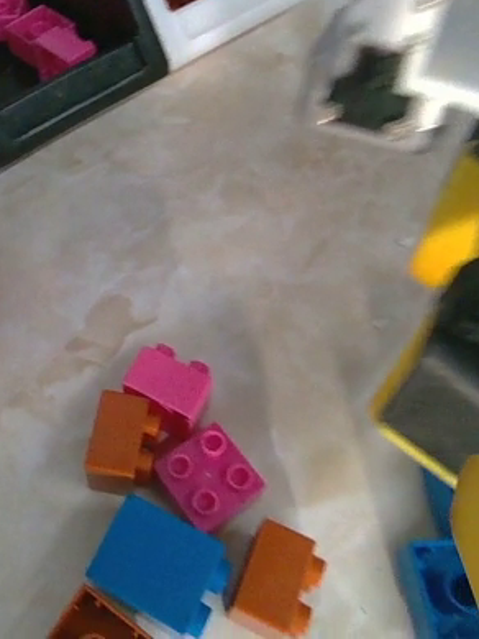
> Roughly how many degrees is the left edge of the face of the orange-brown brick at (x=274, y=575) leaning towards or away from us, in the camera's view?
towards by 7 degrees
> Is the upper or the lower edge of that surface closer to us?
lower
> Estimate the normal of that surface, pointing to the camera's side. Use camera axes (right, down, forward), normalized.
[0.07, -0.50, -0.86]
